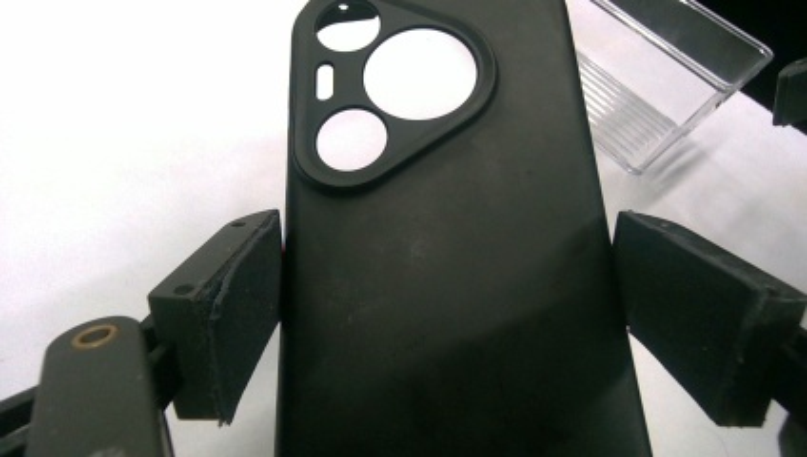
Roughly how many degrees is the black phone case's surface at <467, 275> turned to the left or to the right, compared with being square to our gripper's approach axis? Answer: Left by 5 degrees.
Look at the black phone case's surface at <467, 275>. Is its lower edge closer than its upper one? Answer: Yes.
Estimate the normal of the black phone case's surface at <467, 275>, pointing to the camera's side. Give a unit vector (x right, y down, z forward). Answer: (-0.08, -0.25, -0.96)
